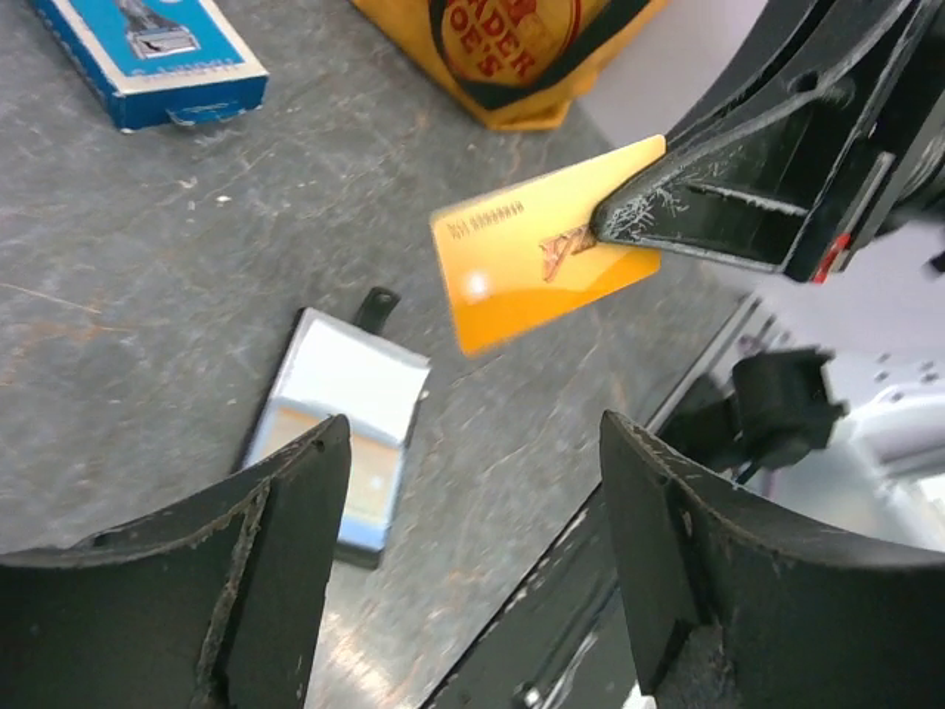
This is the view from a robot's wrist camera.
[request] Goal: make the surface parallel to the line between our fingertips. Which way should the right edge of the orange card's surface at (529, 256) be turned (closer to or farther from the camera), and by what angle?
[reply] Turn it 26 degrees closer to the camera
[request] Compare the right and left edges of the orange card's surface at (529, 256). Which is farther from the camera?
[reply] Right
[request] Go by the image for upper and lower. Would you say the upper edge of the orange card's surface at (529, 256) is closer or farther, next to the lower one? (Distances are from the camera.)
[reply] Closer
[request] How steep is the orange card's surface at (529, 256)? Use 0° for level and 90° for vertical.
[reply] 54 degrees
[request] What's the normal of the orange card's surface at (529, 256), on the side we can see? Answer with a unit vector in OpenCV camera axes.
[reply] (0.44, 0.50, -0.75)
